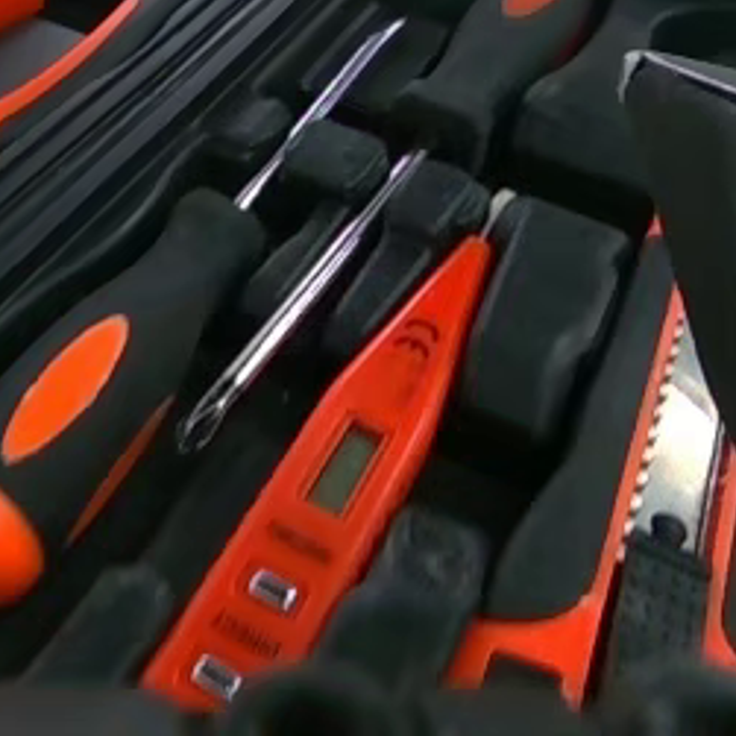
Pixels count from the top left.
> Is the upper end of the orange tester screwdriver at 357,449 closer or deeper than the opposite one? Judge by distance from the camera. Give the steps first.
Ends: upper 511,197; lower 186,723
Axis, lower to upper (right, down, forward): (0.42, -0.62, 0.66)
Result: deeper
